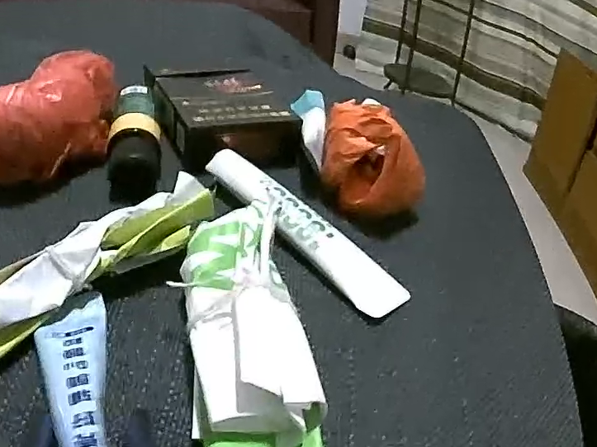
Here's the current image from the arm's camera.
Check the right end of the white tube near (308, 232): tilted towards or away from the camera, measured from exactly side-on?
Towards.
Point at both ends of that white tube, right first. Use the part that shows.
(394, 317) and (216, 152)
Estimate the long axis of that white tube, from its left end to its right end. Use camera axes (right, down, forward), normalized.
(0.67, 0.60, -0.44)
